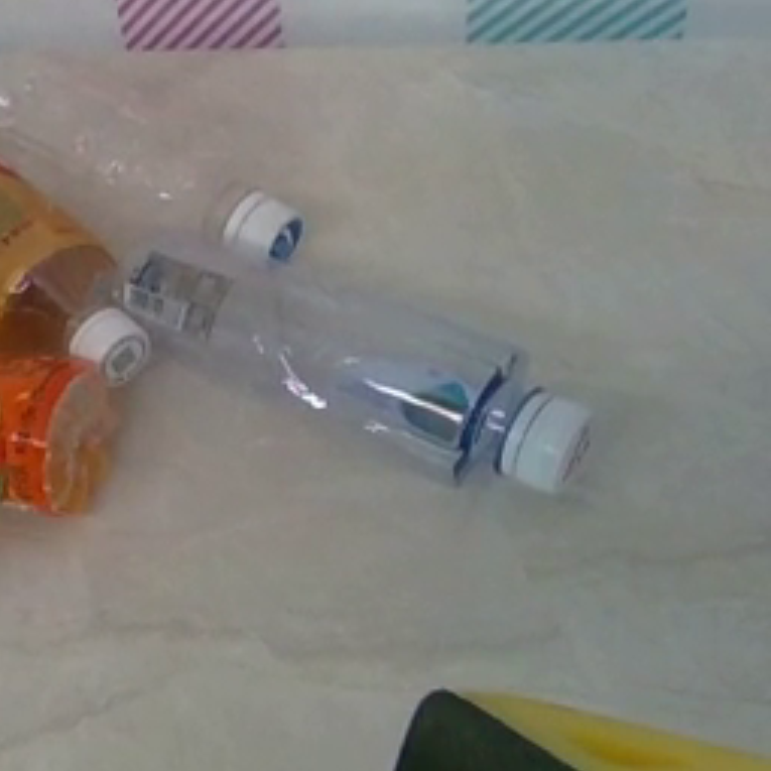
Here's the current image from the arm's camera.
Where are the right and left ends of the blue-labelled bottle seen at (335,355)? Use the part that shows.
(584,452) and (120,272)
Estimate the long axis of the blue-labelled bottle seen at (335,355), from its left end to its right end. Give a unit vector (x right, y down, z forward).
x=0.90, y=0.38, z=-0.20
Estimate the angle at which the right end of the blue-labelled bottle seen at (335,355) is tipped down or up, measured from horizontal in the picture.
down by 21 degrees
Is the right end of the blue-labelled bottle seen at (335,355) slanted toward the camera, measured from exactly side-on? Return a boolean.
true
